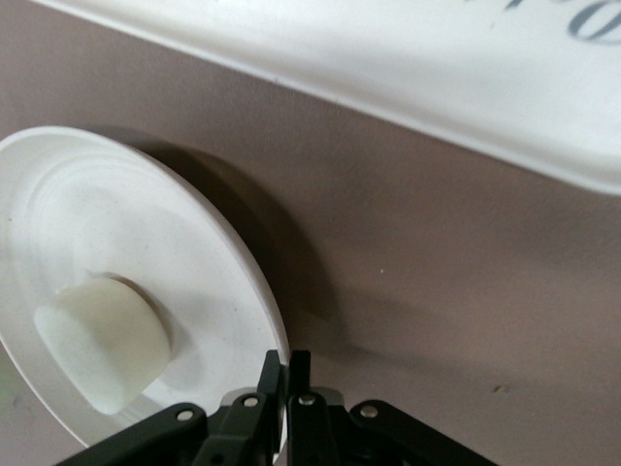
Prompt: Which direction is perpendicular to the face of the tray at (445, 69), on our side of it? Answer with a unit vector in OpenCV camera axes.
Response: [-0.38, 0.26, -0.89]

